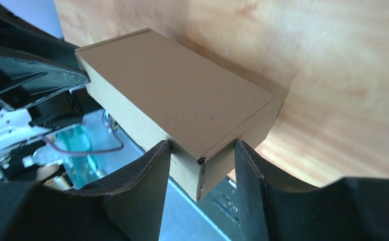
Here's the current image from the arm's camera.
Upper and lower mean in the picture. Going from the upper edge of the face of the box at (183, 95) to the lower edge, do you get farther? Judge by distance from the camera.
No.

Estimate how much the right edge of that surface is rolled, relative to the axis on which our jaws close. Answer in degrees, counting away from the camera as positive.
3

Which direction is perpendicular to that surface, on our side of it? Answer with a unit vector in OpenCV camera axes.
[0.01, -0.70, -0.72]

